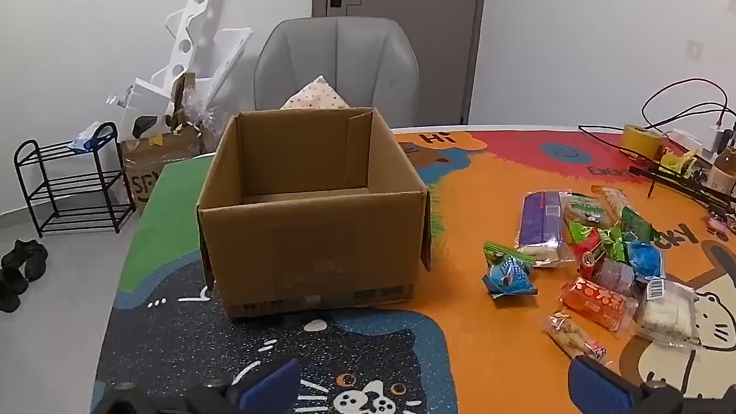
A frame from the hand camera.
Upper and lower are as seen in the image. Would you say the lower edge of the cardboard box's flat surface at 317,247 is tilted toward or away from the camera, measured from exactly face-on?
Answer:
Away from the camera
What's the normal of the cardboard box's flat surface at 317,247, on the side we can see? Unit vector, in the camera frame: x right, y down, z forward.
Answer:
(0.16, 0.48, -0.86)
